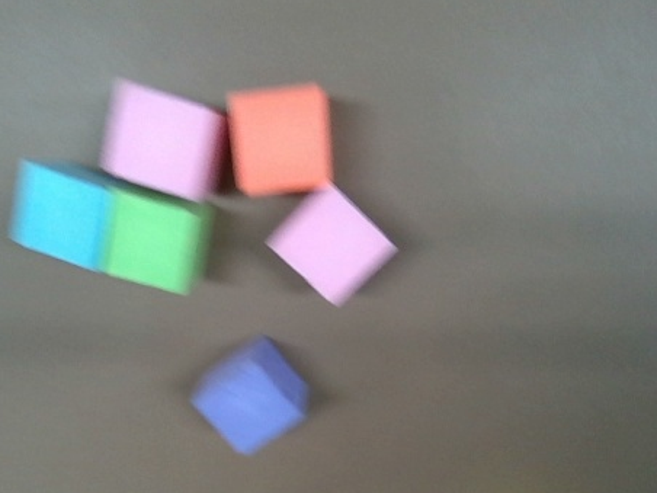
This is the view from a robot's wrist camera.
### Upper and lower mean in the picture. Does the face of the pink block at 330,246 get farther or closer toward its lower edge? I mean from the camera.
farther

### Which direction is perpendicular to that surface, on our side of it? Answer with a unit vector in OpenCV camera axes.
(-0.01, 0.15, -0.99)

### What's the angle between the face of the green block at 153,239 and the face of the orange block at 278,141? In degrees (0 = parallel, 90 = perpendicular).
1 degree

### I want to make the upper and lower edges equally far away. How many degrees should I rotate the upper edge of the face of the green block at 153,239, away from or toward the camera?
turn it away from the camera by 10 degrees

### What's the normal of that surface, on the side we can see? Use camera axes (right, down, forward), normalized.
(0.01, 0.17, -0.99)

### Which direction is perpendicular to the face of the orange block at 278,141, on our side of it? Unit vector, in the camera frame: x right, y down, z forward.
(0.00, 0.18, -0.98)

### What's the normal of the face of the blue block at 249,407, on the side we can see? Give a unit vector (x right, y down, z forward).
(-0.02, 0.17, -0.99)

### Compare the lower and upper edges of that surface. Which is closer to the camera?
upper

